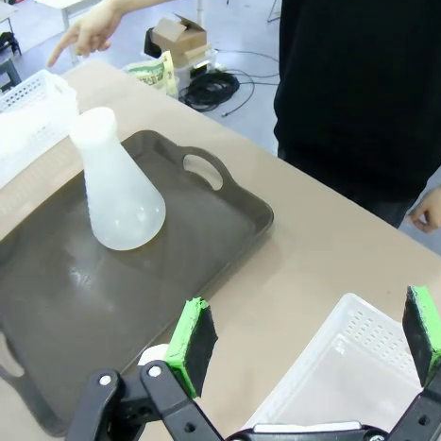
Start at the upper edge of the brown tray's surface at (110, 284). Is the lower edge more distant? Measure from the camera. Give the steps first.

Normal (right, down, forward): [-0.09, -0.58, -0.81]
Result: No

